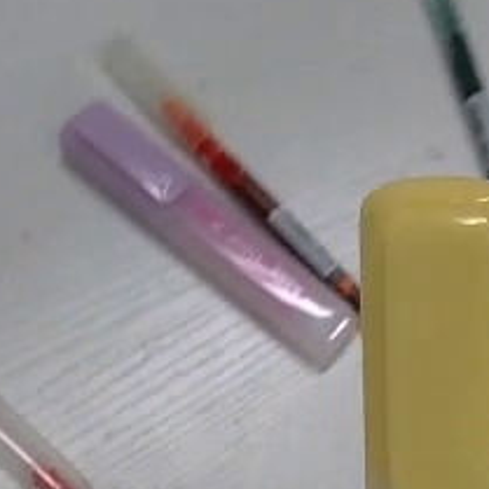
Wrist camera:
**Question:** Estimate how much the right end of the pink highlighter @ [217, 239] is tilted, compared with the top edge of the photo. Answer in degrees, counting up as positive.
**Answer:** -40

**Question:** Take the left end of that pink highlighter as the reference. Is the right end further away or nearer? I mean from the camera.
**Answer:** nearer

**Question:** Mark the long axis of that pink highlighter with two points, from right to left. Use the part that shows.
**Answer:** [346, 345] and [70, 117]

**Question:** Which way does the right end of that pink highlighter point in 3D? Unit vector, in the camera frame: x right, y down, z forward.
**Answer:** (0.77, 0.62, -0.16)

